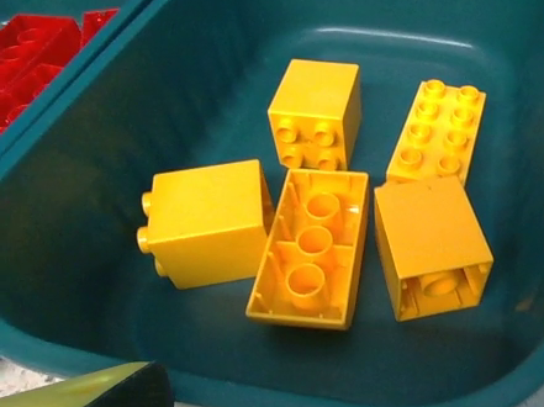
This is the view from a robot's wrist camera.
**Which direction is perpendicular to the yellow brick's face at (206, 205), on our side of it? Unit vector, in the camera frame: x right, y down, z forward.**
(-0.15, -0.64, -0.76)

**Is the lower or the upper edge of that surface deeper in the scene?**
Upper.

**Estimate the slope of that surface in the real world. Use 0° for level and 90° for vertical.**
1°.

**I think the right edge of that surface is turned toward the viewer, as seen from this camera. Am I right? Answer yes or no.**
Yes.

